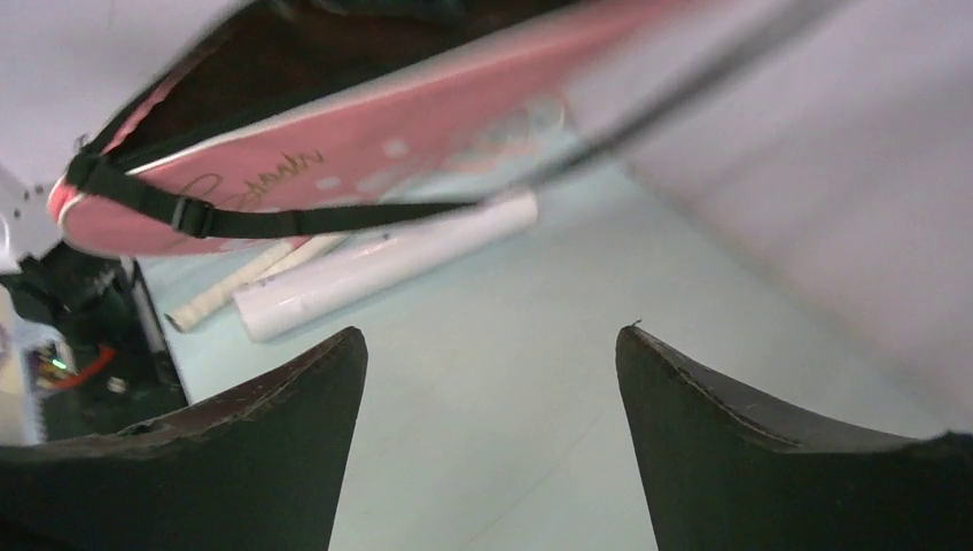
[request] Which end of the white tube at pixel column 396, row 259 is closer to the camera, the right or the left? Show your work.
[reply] Ends: right column 538, row 207; left column 240, row 316
Axis, left to right (right, down, forward): x=0.79, y=-0.34, z=0.52
Result: the left end
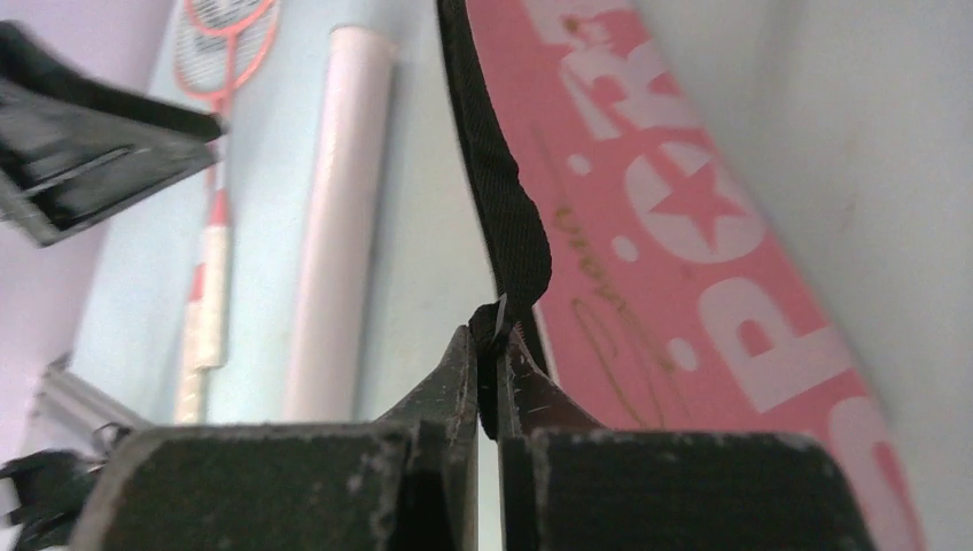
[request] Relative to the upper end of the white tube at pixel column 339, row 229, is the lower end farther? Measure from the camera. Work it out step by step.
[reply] Ends: lower column 314, row 421; upper column 367, row 29
Axis, upper to lower (right, down, forward): x=-0.08, y=0.98, z=-0.16
Result: no
